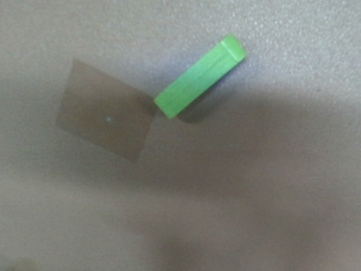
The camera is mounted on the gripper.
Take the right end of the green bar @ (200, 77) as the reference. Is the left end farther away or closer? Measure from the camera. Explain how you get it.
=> Ends: left (162, 110); right (240, 43)
Axis, right to left (right, down, forward): (-0.74, 0.61, 0.28)
Result: farther away
